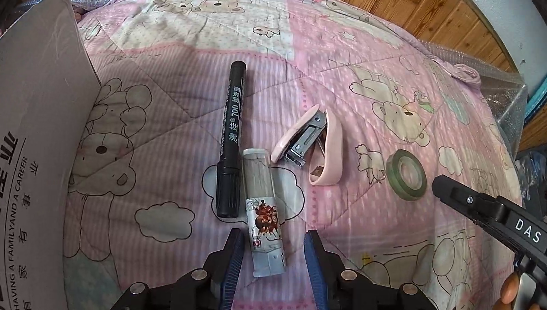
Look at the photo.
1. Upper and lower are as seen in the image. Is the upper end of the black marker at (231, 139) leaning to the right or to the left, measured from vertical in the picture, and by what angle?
5 deg right
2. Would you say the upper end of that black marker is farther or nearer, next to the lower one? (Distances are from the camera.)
farther
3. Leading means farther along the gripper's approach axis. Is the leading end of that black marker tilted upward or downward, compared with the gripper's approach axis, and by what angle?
55 deg up
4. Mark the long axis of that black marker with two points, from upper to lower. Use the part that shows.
(240, 60) and (226, 218)
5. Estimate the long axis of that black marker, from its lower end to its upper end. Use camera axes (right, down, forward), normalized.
(-0.02, -0.89, 0.46)
